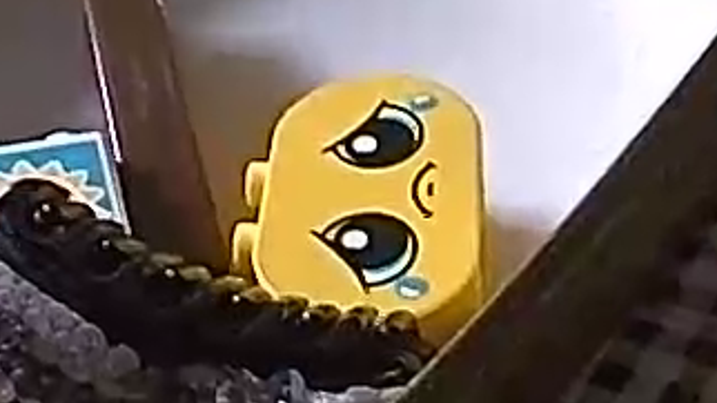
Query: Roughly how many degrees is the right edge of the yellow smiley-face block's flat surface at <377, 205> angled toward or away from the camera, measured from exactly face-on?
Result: toward the camera by 6°
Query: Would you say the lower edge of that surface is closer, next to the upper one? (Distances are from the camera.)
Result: yes
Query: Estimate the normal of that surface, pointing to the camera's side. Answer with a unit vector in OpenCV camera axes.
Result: [-0.08, -0.68, -0.73]
